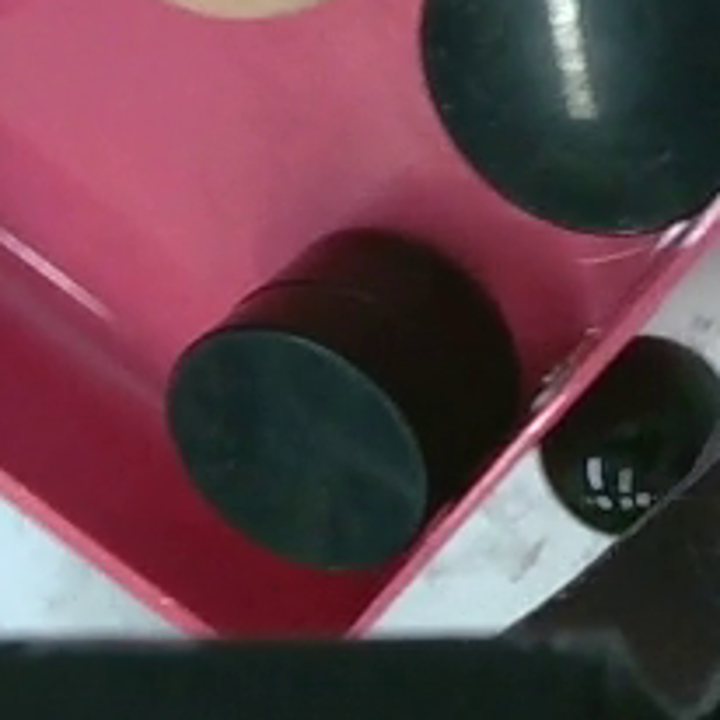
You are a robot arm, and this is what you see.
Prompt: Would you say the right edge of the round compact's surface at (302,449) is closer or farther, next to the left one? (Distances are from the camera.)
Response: Closer

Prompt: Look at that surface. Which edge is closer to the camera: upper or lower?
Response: Upper

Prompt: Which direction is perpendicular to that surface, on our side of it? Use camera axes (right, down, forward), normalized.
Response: x=-0.54, y=0.44, z=-0.72

